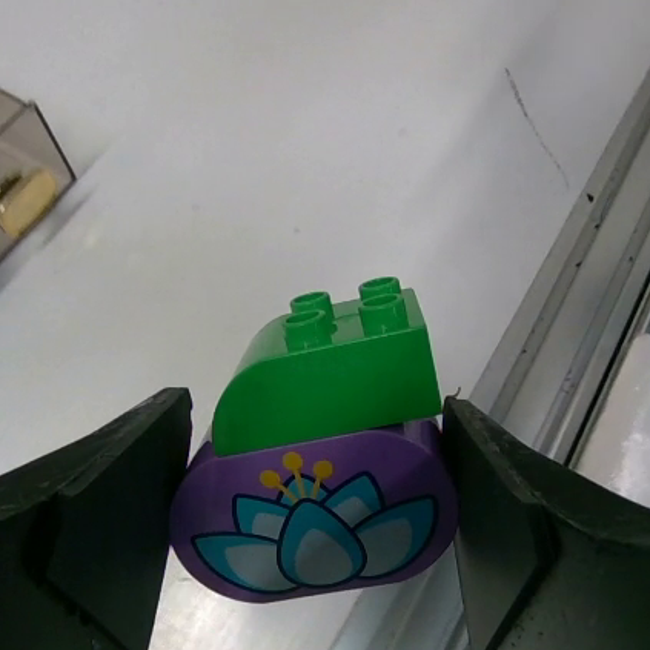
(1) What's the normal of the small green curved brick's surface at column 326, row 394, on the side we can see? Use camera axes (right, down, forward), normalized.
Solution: [-0.04, 0.15, -0.99]
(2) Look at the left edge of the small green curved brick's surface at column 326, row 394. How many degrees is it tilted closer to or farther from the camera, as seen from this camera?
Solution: Farther by 2°.
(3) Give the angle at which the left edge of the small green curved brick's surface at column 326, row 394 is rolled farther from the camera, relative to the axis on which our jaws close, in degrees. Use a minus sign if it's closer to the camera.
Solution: 1
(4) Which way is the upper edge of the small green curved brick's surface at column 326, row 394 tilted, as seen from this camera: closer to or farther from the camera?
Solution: Closer.
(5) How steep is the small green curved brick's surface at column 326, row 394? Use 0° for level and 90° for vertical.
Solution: 31°.
